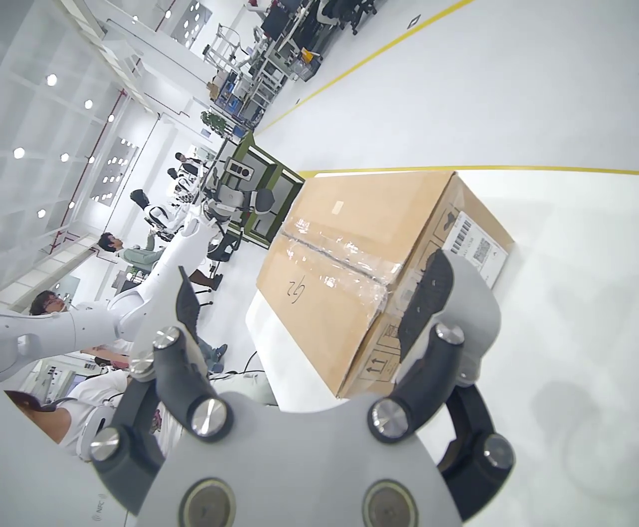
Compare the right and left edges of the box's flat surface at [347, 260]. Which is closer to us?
right
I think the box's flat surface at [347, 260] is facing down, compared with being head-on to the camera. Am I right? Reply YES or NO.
NO
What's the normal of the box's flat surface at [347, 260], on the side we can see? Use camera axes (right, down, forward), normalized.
[-0.76, -0.32, -0.57]
